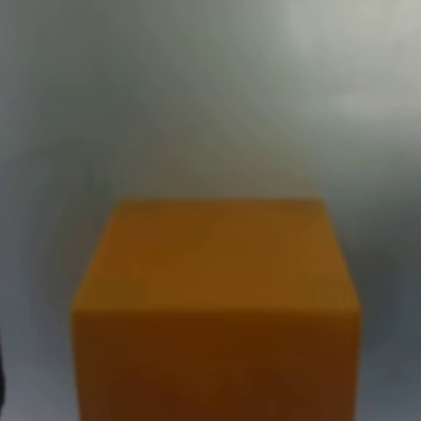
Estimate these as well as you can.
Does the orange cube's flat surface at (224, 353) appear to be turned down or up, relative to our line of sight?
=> down
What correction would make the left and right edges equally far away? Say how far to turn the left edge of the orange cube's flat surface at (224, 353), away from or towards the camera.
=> 0 degrees
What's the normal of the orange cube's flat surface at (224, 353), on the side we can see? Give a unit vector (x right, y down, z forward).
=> x=-0.01, y=0.34, z=-0.94
